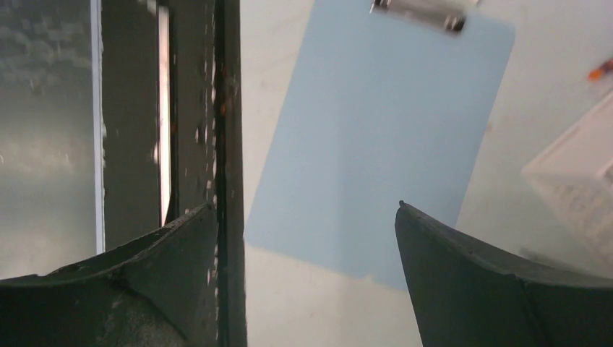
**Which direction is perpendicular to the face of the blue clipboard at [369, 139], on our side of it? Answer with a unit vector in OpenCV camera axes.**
(0.01, 0.03, -1.00)

